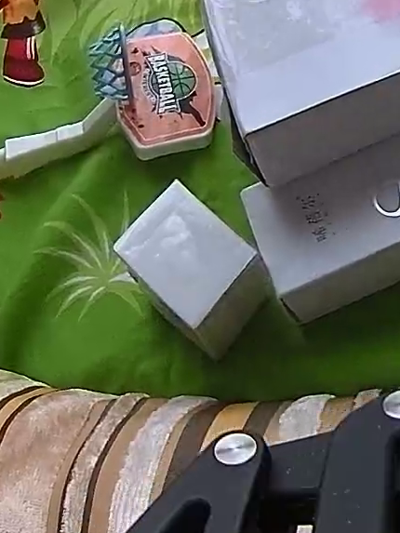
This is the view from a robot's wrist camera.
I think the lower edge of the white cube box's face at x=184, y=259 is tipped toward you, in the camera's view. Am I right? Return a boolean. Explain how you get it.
Normal (right, down, forward): x=-0.21, y=-0.36, z=-0.91
Result: True
